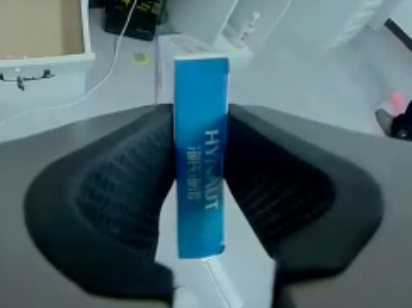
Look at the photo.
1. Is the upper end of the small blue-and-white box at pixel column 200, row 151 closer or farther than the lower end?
Closer.
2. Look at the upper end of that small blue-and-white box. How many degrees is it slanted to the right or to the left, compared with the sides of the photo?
0 degrees.
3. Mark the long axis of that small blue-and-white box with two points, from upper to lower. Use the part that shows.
column 199, row 53 and column 201, row 259
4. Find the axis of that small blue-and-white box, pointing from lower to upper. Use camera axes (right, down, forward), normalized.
[-0.01, -0.91, -0.42]
